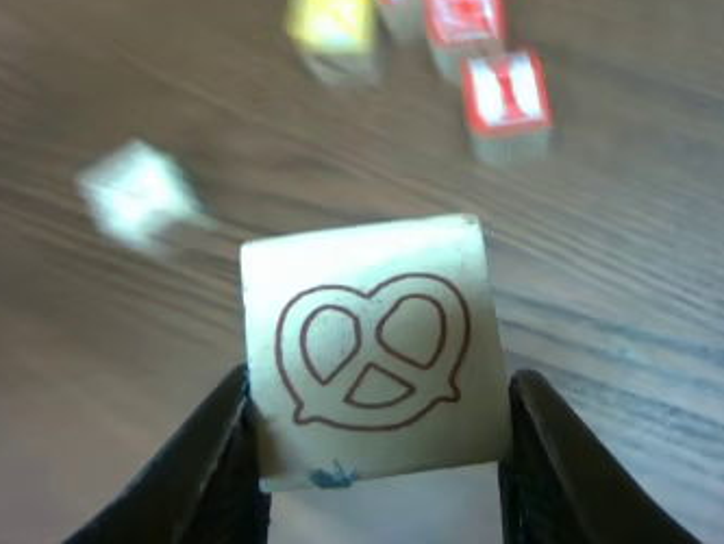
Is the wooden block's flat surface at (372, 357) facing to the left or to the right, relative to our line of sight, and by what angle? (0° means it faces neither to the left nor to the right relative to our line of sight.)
0°.
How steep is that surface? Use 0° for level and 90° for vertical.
13°.
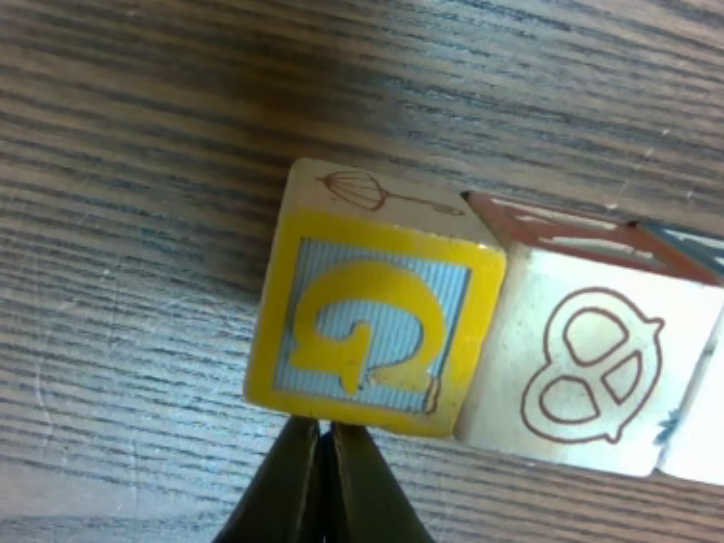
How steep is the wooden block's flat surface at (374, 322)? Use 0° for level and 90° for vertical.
1°.
